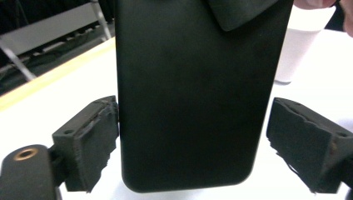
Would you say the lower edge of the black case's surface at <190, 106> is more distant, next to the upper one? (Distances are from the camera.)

yep

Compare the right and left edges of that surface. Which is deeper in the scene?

right

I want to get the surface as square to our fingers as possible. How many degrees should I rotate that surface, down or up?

turn it up by 1 deg

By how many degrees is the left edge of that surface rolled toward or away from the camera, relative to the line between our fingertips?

toward by 6 deg

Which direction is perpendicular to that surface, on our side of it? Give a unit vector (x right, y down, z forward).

[0.10, 0.31, -0.94]

